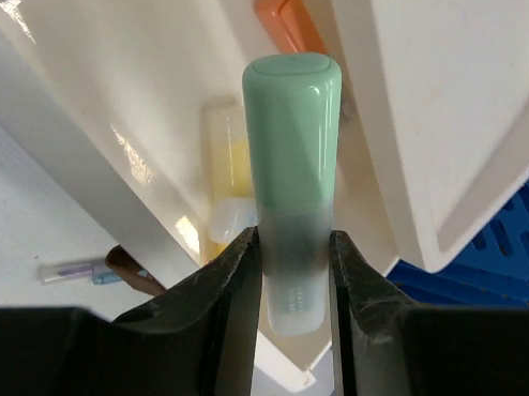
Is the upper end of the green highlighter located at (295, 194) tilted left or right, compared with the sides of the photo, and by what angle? 1 degree left
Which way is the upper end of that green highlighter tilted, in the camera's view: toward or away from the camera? toward
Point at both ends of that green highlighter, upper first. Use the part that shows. (291, 54) and (298, 335)
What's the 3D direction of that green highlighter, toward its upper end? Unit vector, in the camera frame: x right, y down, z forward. [-0.06, -0.77, -0.64]
